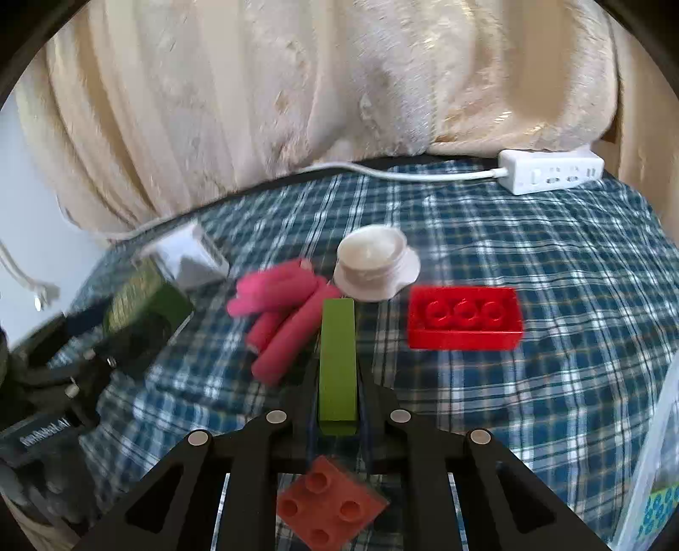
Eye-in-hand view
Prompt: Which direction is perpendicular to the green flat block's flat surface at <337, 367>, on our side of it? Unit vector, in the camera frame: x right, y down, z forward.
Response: (-0.10, -0.70, -0.71)

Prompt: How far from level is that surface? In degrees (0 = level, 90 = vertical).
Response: 9 degrees.

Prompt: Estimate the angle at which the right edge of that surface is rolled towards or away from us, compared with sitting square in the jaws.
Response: Towards by 6 degrees.

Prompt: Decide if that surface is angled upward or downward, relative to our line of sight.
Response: Up.

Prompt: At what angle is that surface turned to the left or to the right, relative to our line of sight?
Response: Left by 7 degrees.

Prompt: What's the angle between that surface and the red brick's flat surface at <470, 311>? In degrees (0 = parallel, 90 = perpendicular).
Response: 12 degrees.

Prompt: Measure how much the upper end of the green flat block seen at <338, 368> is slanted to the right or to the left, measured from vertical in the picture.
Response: Left by 1 degree.

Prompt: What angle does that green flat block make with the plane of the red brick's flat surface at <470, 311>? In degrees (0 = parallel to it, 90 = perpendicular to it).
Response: 4 degrees.

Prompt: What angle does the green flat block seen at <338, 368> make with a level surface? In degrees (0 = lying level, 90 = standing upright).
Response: 2 degrees.

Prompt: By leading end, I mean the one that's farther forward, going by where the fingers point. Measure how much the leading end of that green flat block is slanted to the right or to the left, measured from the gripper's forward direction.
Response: Left by 1 degree.

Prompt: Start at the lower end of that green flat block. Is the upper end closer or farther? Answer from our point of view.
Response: Farther.

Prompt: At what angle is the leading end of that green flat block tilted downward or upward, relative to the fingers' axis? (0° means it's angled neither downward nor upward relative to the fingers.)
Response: Up by 36 degrees.

